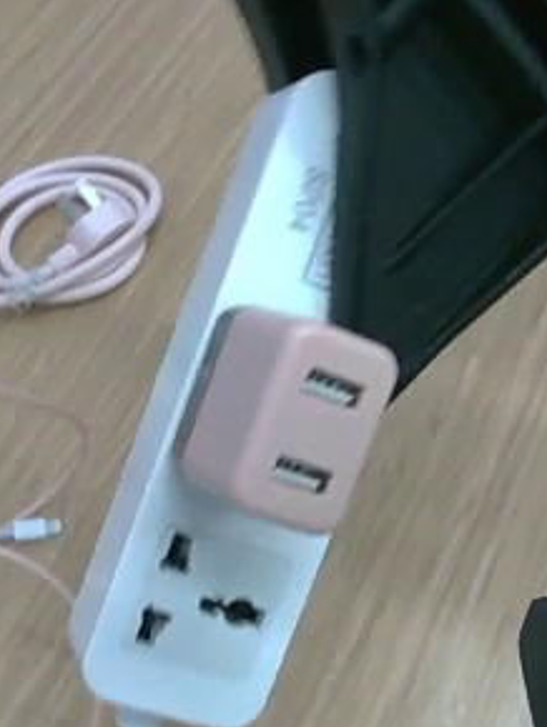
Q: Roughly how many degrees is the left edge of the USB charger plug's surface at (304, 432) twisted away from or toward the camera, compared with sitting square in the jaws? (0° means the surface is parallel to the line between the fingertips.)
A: toward by 12 deg
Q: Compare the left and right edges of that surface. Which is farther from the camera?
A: right
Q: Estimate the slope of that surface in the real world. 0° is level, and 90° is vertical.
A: 45 deg
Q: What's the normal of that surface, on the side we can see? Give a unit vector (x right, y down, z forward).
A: (0.23, 0.06, -0.97)
